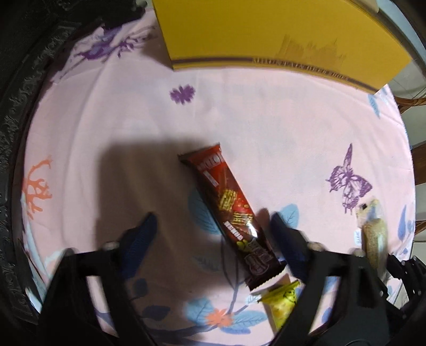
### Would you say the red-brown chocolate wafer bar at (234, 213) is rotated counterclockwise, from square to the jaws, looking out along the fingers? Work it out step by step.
Ends: upper (198, 145); lower (270, 281)
Axis, lower to upper (right, down, forward): x=-0.46, y=-0.87, z=0.19
Fingers: x=-0.01, y=-0.28, z=0.96
Result: yes

